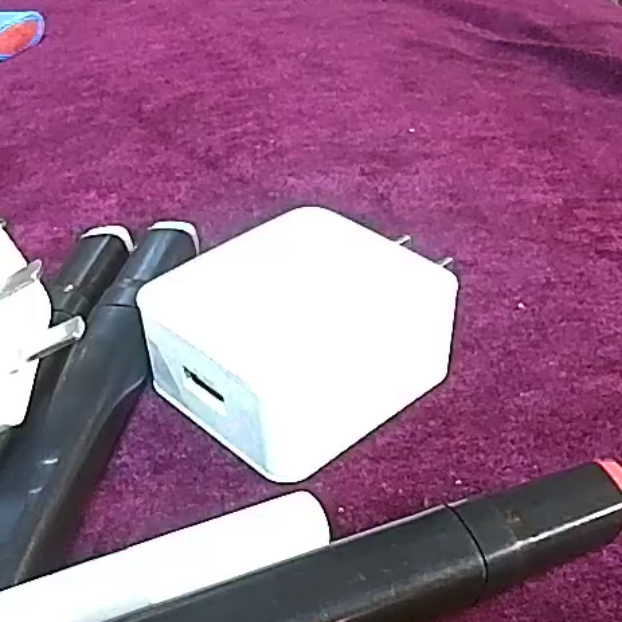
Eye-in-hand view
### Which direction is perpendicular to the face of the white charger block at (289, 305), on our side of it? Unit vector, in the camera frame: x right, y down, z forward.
[-0.02, -0.77, -0.63]

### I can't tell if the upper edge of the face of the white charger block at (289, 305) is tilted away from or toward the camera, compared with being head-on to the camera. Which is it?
away from the camera

